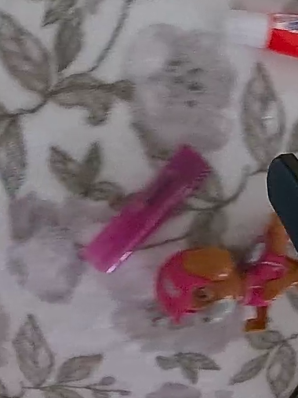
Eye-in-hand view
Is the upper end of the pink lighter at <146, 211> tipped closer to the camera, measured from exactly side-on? Yes.
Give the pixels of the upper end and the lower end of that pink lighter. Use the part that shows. <199, 154> and <91, 265>
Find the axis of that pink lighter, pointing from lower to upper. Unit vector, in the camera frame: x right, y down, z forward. [0.68, -0.73, -0.13]
